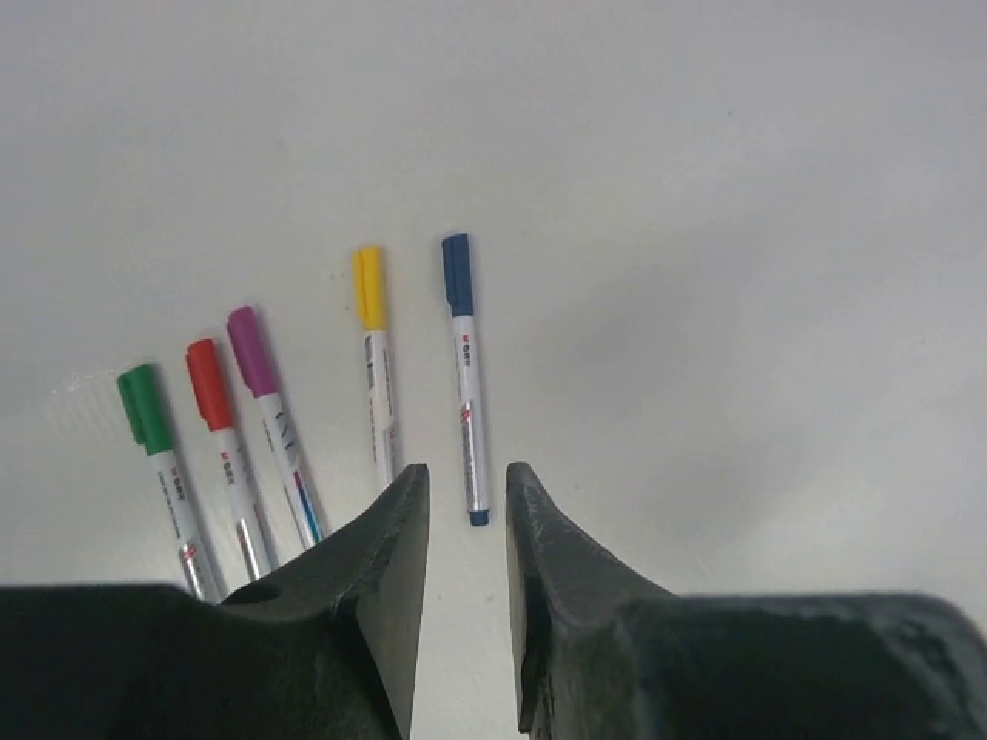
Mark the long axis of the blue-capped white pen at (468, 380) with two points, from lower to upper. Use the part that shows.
(481, 526) and (456, 234)
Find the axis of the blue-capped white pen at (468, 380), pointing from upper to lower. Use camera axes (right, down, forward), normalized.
[0.09, 1.00, -0.02]
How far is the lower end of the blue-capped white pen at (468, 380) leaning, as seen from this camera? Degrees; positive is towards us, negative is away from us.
0
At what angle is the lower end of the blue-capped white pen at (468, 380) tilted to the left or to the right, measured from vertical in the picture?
right by 5°
